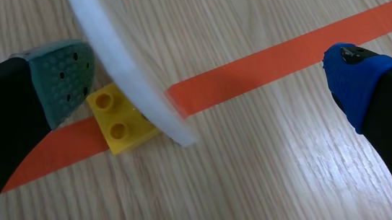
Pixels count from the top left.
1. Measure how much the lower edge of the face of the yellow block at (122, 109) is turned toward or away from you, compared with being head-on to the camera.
toward me by 4°
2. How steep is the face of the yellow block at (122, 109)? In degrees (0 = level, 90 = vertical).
5°
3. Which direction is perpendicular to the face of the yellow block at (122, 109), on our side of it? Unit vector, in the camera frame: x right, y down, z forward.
x=-0.06, y=-0.06, z=-1.00
